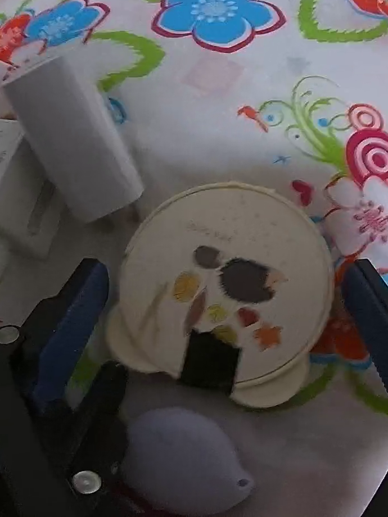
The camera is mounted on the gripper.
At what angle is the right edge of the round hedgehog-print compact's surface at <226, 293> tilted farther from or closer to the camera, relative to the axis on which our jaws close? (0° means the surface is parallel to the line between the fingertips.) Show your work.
Normal (right, down, forward): [-0.12, -0.30, -0.95]
Line between the fingertips: [1.00, 0.01, -0.08]
Result: 2 deg closer to the camera
